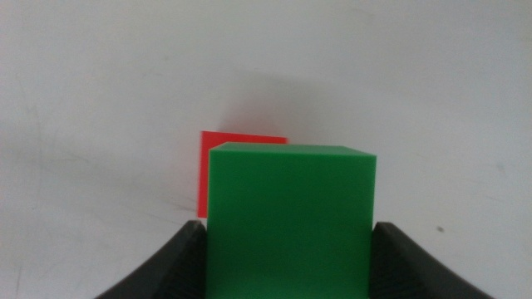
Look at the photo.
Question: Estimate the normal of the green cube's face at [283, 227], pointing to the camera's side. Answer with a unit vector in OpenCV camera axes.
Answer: x=0.03, y=0.04, z=-1.00

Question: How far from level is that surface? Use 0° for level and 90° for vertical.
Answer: 3°

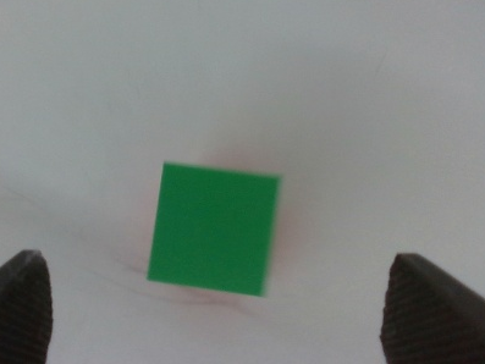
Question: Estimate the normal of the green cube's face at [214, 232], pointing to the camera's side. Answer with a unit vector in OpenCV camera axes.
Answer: x=0.02, y=-0.06, z=-1.00

